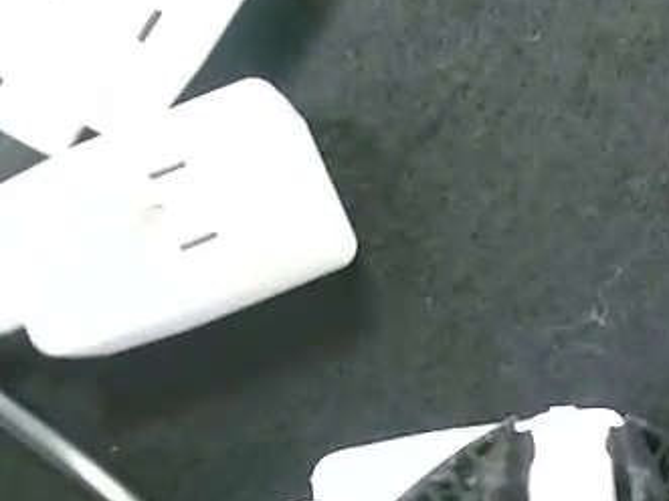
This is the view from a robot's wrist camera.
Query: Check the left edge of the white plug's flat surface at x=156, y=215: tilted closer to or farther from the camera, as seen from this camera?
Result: Farther.
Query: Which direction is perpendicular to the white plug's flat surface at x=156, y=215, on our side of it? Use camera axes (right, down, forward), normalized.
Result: [-0.25, -0.09, -0.96]
